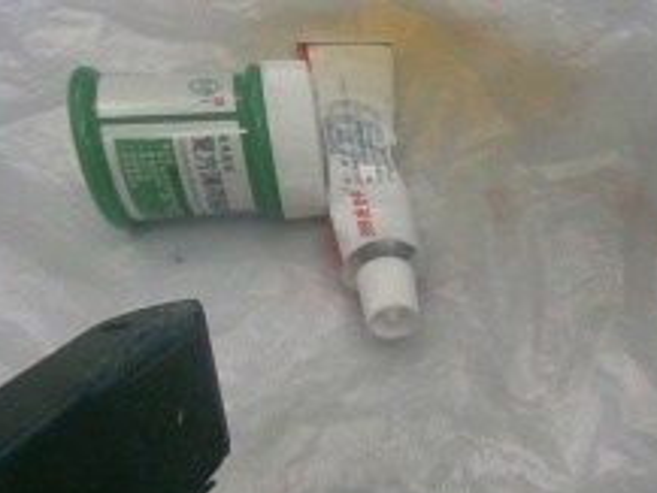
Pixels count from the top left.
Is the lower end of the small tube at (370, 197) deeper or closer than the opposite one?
Closer
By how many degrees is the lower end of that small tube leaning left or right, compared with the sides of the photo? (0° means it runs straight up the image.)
10 degrees right
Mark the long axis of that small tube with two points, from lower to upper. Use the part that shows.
(394, 336) and (343, 42)
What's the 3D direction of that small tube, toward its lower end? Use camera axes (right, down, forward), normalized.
[0.06, 0.70, -0.71]
